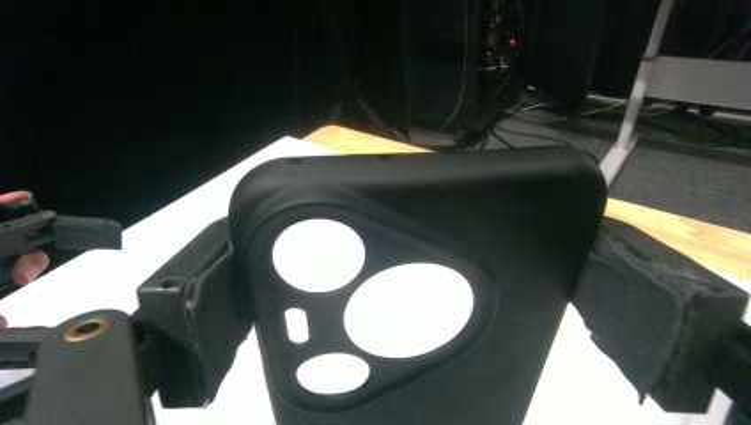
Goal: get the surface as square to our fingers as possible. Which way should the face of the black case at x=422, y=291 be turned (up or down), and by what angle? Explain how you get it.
Normal (right, down, forward): [0.11, 0.40, -0.91]
Fingers: [-0.01, -0.31, 0.95]
Result: turn it up by 6 degrees
